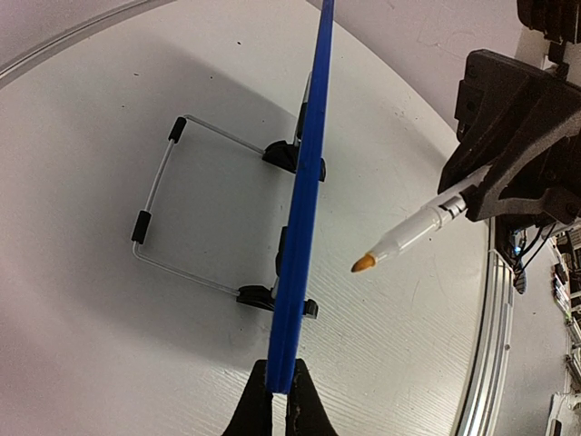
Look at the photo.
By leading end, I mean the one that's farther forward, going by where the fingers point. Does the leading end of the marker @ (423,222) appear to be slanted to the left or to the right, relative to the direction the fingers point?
right
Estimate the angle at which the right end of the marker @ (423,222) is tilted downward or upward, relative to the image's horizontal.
up by 38°
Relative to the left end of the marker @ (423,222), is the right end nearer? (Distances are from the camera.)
no
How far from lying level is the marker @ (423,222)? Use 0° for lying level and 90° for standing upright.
17°
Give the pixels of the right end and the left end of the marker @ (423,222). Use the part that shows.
(490,167) and (353,273)
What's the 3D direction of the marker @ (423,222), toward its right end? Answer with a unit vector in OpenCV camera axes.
[0.83, -0.46, 0.32]
